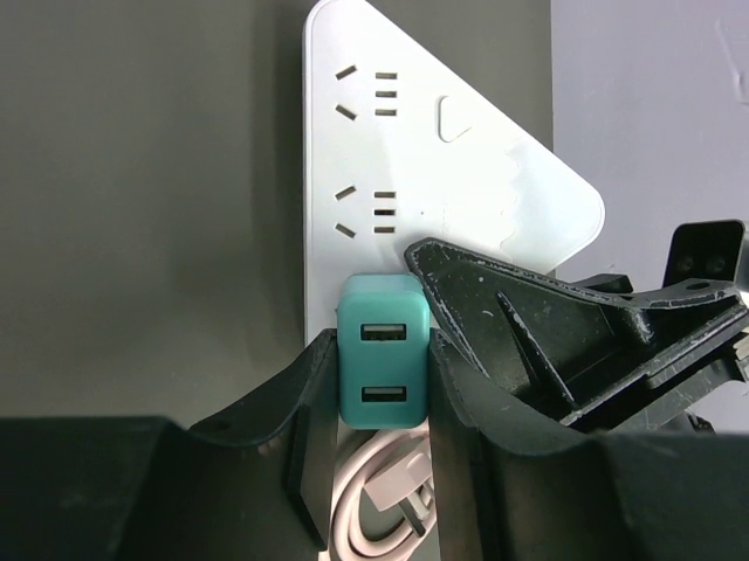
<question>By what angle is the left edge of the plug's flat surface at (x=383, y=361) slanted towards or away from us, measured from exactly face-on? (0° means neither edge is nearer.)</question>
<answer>3 degrees towards</answer>
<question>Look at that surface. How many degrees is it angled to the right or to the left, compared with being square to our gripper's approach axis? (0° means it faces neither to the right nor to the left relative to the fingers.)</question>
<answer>5 degrees right</answer>
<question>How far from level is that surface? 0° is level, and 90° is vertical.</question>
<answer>45 degrees</answer>
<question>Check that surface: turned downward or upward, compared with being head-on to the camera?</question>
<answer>down</answer>
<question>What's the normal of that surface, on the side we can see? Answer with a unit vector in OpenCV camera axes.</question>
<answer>(0.04, 0.11, -0.99)</answer>
